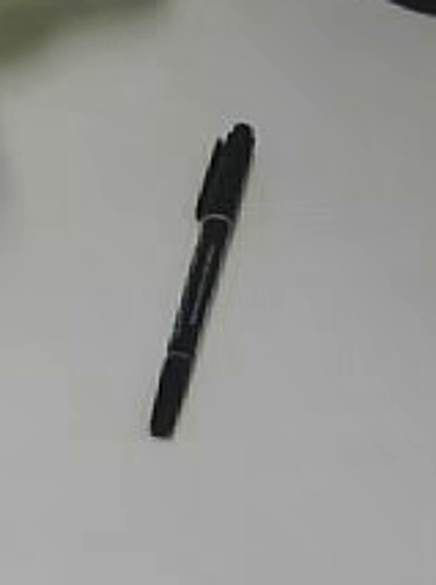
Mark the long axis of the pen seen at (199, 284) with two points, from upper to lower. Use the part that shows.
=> (240, 124) and (160, 438)
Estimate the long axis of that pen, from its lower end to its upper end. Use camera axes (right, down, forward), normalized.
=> [0.16, -0.72, 0.68]
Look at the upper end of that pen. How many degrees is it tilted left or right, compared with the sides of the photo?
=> 14 deg right
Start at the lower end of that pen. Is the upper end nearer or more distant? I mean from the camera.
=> More distant
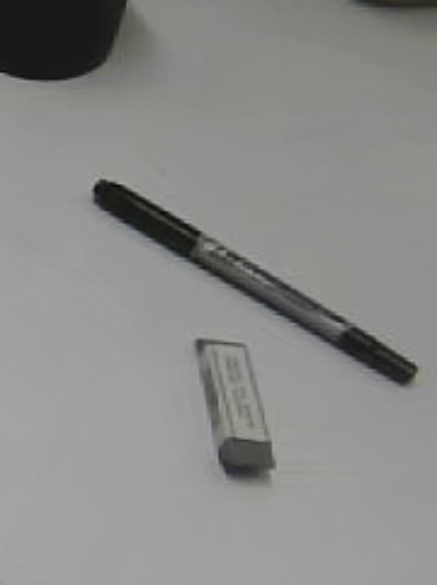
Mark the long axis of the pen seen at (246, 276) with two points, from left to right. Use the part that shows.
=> (95, 186) and (413, 377)
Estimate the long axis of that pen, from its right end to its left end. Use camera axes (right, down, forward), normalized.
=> [-0.81, -0.56, 0.18]
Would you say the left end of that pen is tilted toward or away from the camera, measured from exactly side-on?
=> Away from the camera
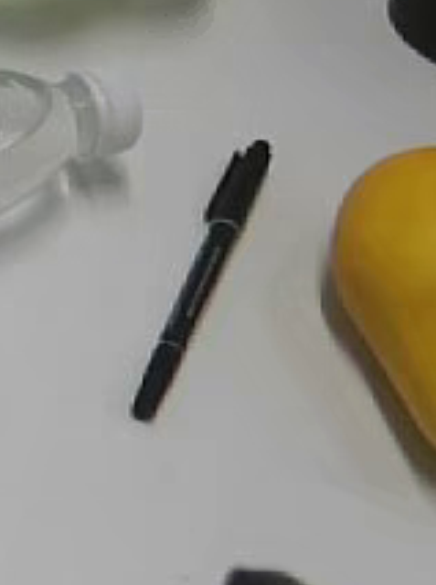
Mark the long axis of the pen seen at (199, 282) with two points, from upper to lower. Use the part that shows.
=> (259, 139) and (140, 420)
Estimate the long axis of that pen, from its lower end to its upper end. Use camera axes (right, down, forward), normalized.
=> [0.26, -0.66, 0.70]
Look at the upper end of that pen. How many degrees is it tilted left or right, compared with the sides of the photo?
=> 23 deg right
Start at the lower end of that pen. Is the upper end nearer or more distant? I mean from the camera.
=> More distant
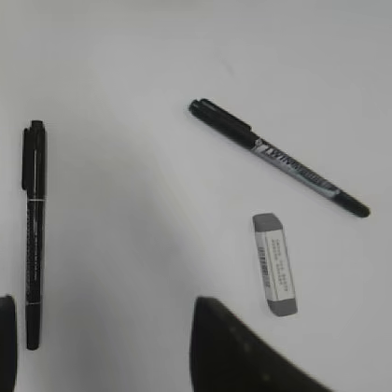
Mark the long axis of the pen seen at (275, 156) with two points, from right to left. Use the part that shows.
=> (367, 216) and (192, 102)
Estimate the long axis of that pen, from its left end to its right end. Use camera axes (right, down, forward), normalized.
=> [0.81, 0.53, 0.25]
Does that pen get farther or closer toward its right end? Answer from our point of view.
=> Farther
